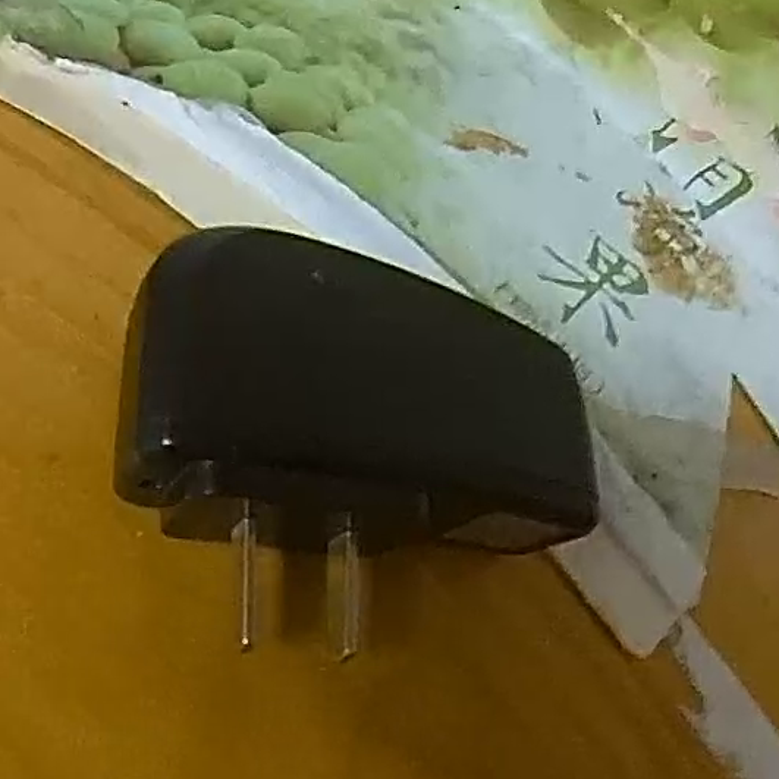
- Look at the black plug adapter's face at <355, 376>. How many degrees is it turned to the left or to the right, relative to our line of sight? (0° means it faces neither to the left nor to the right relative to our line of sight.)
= To the right by 30 degrees.
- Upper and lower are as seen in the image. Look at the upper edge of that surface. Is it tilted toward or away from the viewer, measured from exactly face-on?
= Away from the viewer.
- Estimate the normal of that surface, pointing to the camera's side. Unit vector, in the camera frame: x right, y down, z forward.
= x=0.49, y=-0.40, z=-0.77
